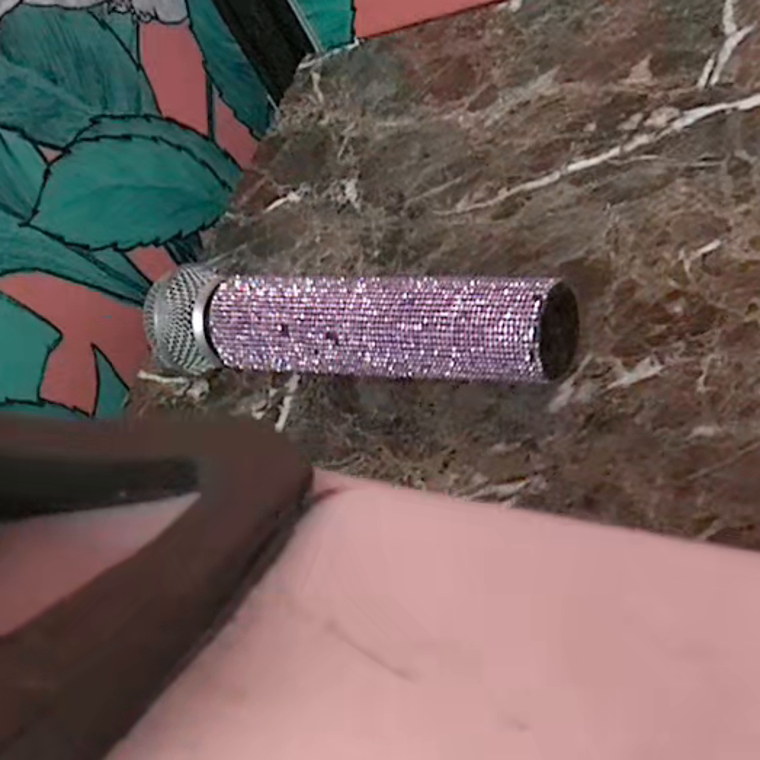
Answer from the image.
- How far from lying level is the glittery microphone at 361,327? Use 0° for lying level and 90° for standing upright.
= 3 degrees
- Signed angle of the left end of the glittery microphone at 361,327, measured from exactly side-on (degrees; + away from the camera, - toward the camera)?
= 41
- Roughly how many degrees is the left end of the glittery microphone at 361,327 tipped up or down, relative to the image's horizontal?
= up by 2 degrees
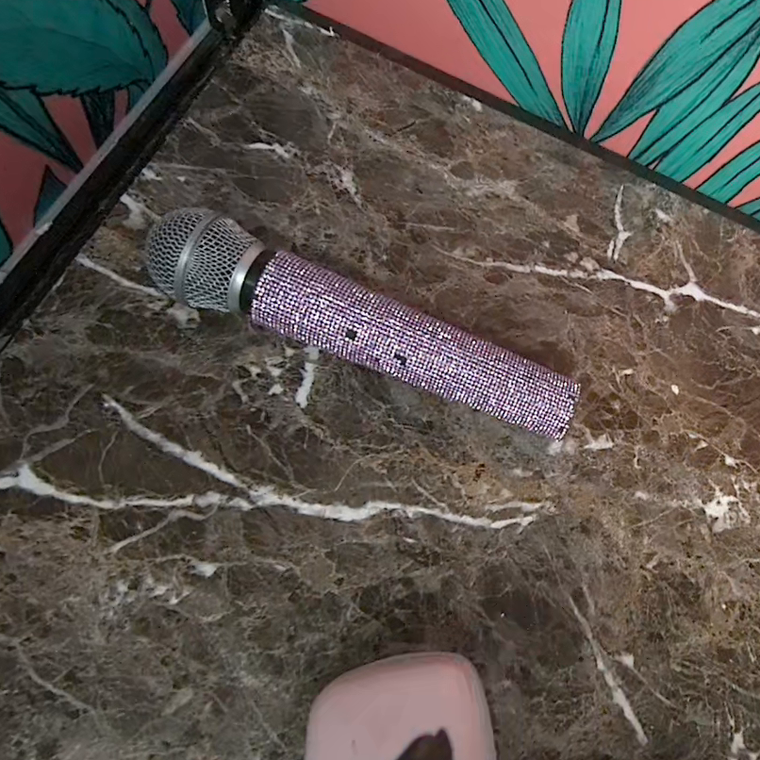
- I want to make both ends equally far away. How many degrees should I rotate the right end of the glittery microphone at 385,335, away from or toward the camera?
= turn it away from the camera by 8 degrees
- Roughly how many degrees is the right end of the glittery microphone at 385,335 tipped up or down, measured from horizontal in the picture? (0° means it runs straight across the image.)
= down by 23 degrees
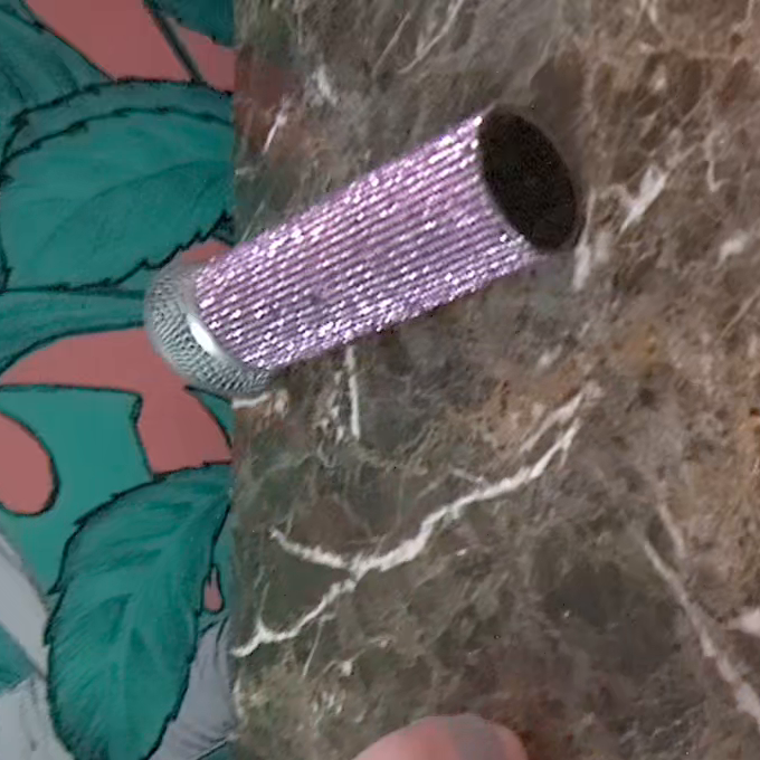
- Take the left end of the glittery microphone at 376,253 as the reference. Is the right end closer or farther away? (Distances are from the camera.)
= closer
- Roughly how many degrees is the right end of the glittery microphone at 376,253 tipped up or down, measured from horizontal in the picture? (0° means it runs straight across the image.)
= up by 27 degrees
